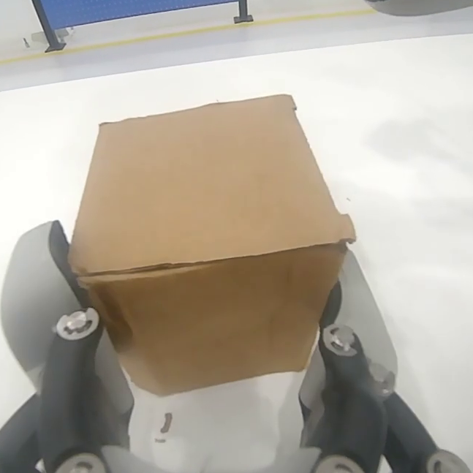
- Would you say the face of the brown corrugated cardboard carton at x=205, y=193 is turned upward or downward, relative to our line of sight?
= Upward.
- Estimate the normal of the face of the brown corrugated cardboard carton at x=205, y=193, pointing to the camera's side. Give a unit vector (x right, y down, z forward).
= [-0.05, -0.65, -0.75]
